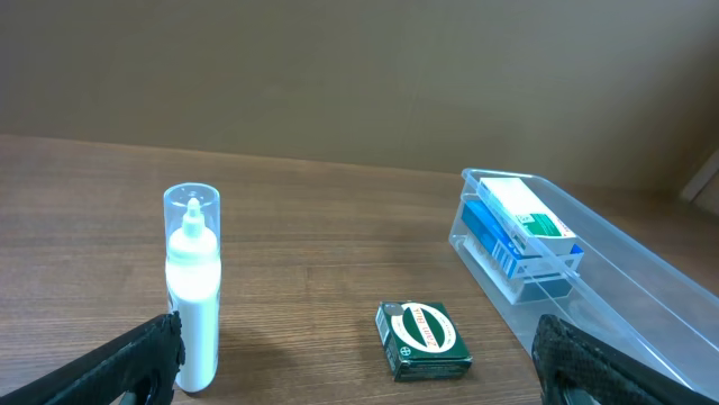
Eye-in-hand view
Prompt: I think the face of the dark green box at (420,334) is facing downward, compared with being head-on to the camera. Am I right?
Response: Nope

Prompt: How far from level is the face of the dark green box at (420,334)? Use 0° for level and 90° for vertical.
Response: 0 degrees

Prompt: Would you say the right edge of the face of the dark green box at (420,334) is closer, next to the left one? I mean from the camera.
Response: Nope

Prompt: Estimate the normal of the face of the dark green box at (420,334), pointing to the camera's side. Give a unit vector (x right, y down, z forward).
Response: [0.19, -0.86, -0.47]

